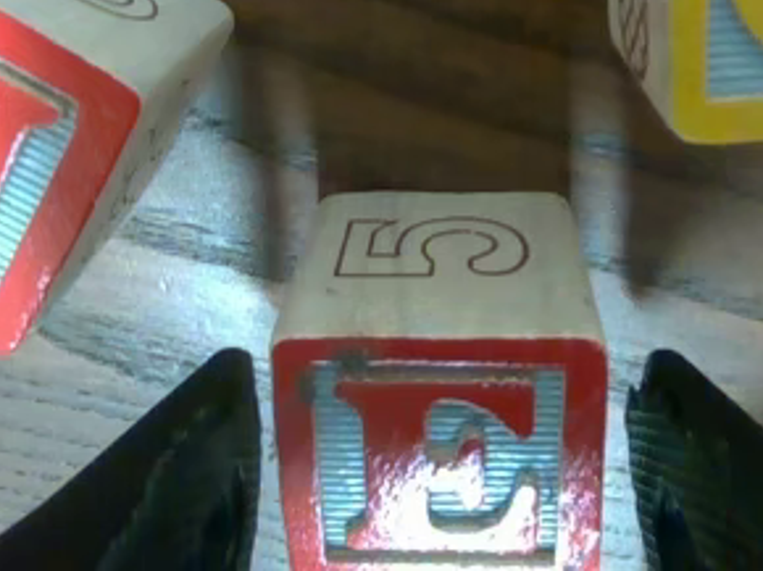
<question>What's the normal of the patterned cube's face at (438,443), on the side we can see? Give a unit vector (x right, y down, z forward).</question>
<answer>[-0.10, 0.50, -0.86]</answer>
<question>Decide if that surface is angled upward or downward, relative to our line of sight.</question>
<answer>Downward.</answer>
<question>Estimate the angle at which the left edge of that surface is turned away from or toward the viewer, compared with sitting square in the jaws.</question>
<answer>Away from the viewer by 2 degrees.</answer>
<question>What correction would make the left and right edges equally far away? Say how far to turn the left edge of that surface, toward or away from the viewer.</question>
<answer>Turn it toward the viewer by 3 degrees.</answer>
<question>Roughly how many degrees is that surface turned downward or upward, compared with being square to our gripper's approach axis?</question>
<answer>Upward by 8 degrees.</answer>
